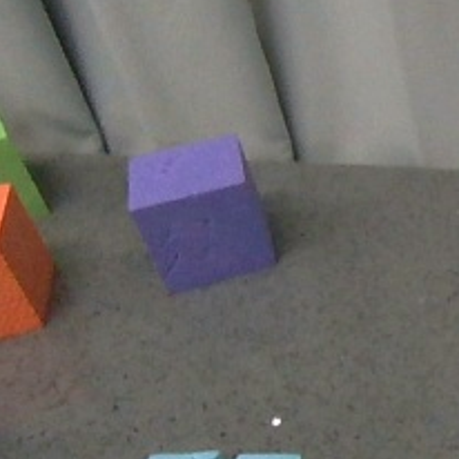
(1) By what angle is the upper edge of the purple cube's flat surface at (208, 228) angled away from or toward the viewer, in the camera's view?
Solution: Toward the viewer by 31°
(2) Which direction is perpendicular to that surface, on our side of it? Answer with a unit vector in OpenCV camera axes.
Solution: x=0.13, y=0.52, z=-0.85
